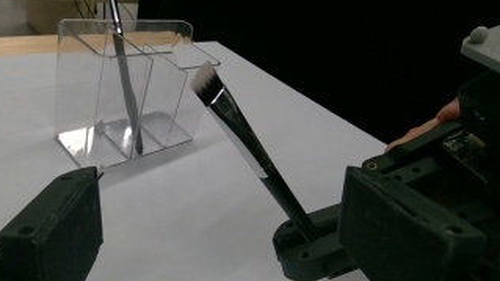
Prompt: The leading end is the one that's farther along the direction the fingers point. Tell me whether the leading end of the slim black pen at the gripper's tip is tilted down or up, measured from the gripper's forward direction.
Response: Down

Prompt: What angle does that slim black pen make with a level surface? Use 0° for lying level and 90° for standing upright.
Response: 41 degrees

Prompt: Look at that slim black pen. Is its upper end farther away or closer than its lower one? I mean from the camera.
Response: Closer

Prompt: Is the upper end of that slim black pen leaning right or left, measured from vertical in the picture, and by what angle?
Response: Left by 35 degrees

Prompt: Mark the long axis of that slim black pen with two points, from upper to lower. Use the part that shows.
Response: (196, 69) and (314, 239)

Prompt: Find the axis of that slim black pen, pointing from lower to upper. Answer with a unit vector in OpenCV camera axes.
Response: x=-0.41, y=-0.61, z=-0.67

